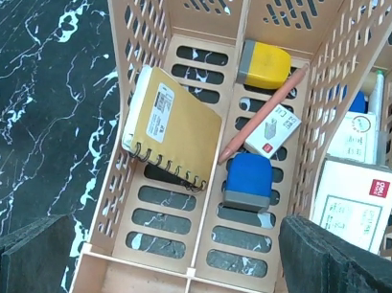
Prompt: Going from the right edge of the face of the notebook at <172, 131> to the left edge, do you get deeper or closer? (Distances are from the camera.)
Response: Closer

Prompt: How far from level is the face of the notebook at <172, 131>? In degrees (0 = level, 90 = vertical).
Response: 49 degrees

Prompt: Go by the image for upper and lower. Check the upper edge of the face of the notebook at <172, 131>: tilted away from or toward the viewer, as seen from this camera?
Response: Away

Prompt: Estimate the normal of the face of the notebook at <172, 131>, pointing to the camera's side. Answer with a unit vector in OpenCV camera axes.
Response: (0.74, -0.08, -0.67)

